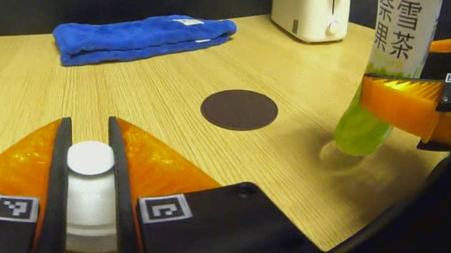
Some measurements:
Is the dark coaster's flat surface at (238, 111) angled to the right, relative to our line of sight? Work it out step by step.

Normal (right, down, forward): (0.10, -0.76, -0.64)
Result: yes

